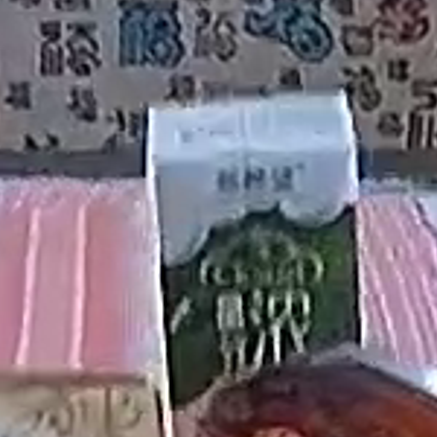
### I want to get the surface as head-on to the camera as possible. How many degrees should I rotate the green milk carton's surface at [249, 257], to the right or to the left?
Turn it to the left by 3°.

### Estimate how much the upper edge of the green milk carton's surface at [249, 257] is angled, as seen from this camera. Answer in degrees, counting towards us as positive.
23

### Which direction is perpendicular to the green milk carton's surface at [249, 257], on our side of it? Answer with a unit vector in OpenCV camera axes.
x=0.03, y=0.37, z=-0.93

